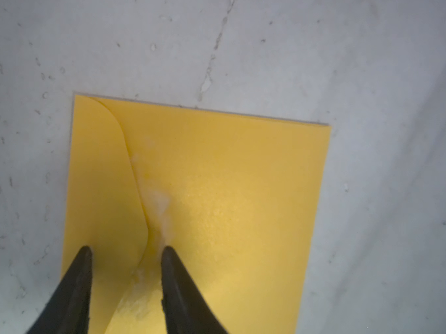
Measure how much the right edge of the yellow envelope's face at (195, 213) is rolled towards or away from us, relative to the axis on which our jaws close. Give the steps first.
Normal (right, down, forward): [0.41, 0.21, -0.89]
Line between the fingertips: [0.92, -0.03, 0.39]
Result: 1° away
